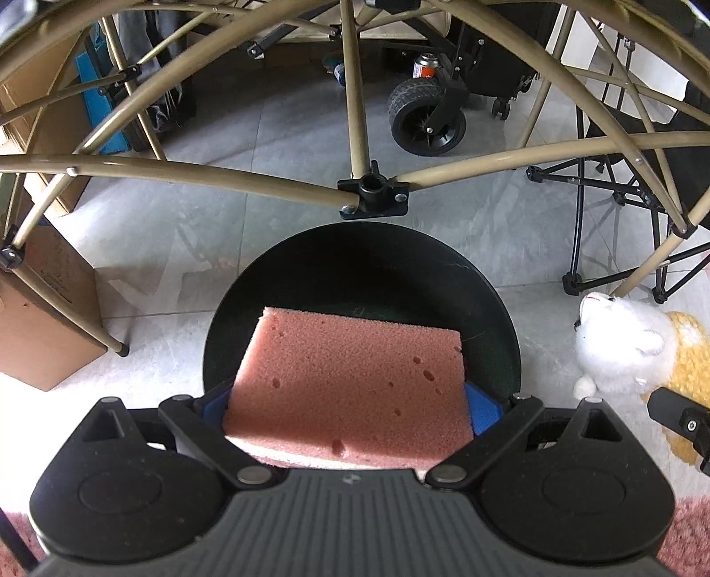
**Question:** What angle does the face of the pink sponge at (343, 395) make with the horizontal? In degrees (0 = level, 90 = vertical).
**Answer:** 22 deg

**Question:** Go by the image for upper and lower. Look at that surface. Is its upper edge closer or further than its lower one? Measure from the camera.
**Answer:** further

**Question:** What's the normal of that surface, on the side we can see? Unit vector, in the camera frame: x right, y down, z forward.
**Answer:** x=0.08, y=-0.76, z=-0.64

